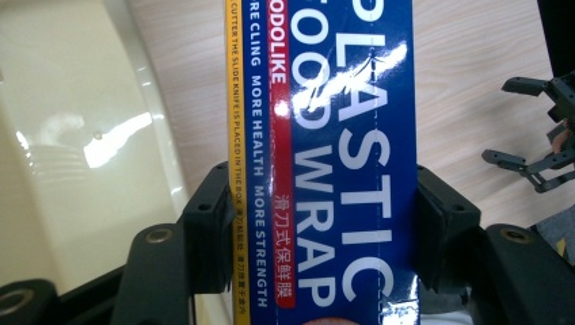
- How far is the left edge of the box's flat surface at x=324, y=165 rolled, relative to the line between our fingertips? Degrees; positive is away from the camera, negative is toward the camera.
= -4
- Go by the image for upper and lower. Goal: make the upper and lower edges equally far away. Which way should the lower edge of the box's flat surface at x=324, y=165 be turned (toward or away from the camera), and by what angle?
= 0°
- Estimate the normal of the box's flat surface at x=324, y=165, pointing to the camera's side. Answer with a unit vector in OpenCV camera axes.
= (0.07, -0.02, -1.00)
